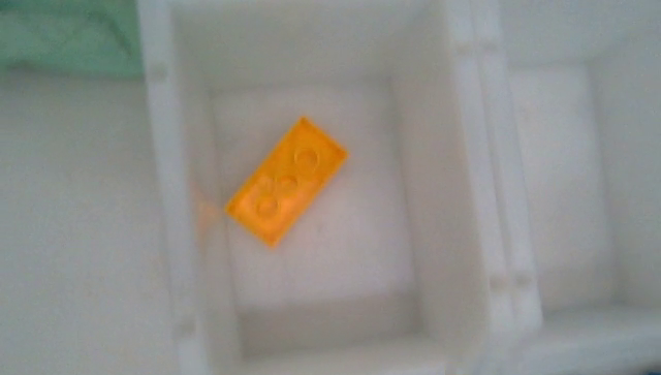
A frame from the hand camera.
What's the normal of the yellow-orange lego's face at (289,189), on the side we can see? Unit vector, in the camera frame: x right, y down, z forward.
x=0.18, y=-0.15, z=-0.97
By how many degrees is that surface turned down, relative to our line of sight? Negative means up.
-8
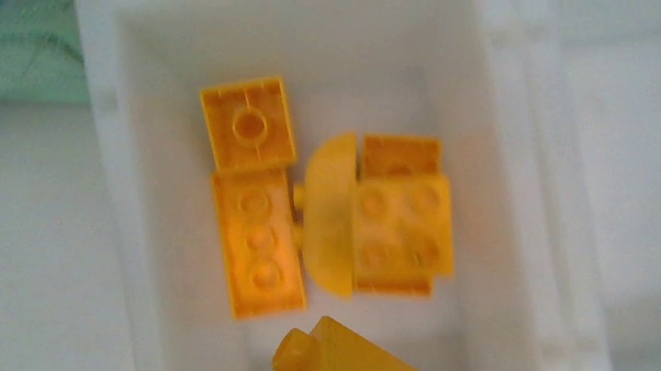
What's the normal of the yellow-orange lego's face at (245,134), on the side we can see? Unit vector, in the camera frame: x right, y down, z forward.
x=-0.01, y=0.05, z=-1.00
